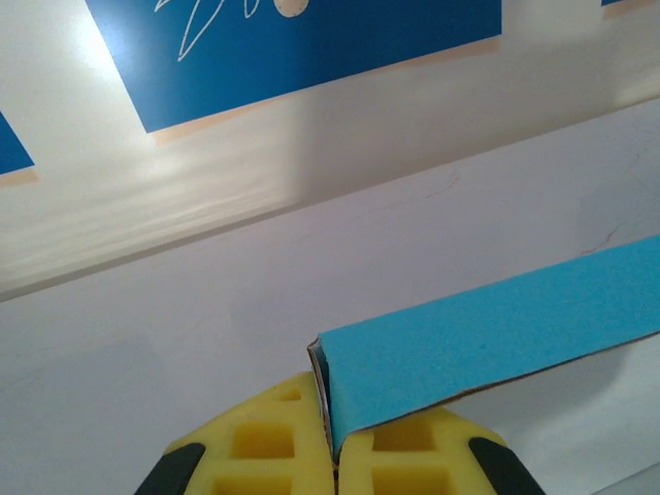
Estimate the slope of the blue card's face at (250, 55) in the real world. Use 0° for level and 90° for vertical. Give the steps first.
Normal (right, down, forward): [0.19, 0.47, -0.86]
Up: [-0.23, -0.83, -0.51]
Result: 90 deg
